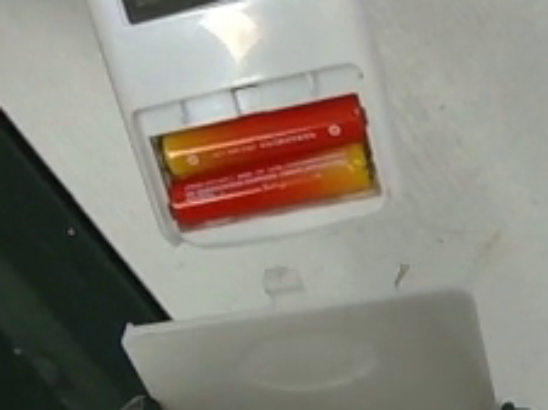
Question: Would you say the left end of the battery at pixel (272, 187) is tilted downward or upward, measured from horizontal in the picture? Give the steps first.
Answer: Ends: left (171, 210); right (372, 164)
Result: Down

